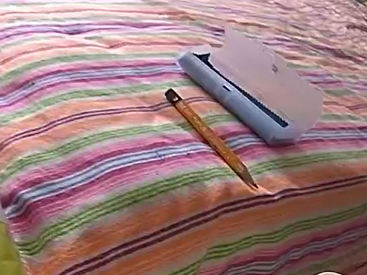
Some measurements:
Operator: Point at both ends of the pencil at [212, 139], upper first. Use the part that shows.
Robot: [166, 91] and [257, 187]
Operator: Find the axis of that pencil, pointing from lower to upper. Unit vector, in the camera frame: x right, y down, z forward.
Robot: x=-0.54, y=-0.60, z=0.59
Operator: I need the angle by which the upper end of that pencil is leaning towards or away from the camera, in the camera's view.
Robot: Away by 34°
